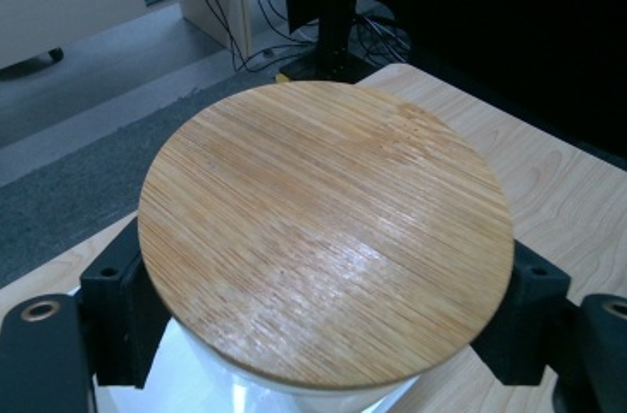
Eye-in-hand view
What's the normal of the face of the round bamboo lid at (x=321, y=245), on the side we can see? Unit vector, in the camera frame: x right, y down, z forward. [0.10, -0.55, -0.83]
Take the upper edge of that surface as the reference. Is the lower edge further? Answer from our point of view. no
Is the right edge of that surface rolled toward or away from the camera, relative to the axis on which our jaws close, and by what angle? toward the camera by 1 degree
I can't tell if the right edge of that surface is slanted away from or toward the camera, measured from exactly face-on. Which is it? away from the camera
